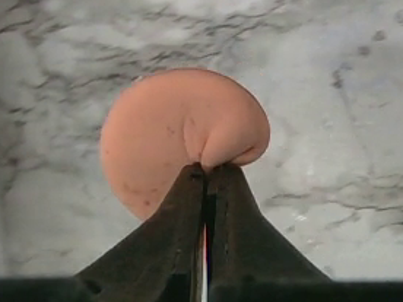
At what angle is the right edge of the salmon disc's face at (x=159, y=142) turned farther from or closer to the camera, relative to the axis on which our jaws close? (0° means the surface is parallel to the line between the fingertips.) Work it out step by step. Normal (right, down, forward): x=-0.20, y=0.39, z=-0.90
Line between the fingertips: x=1.00, y=-0.01, z=-0.08
Result: Closer by 8 degrees.
